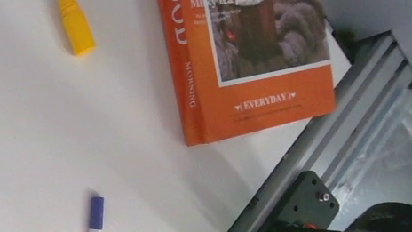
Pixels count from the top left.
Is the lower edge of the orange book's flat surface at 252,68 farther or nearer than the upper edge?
nearer
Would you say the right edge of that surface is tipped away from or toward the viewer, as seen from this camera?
away from the viewer
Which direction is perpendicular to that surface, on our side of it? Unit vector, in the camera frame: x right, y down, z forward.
[0.62, -0.15, -0.77]
